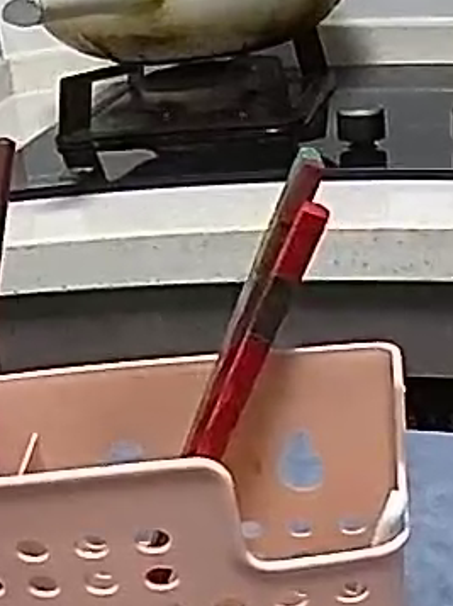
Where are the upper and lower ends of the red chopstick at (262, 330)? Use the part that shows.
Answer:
(319, 202) and (207, 459)
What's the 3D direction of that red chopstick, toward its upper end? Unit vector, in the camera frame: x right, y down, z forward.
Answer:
(0.33, -0.83, -0.45)
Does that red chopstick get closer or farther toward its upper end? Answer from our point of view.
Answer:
closer
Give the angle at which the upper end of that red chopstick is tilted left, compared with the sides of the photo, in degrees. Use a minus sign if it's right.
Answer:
-23
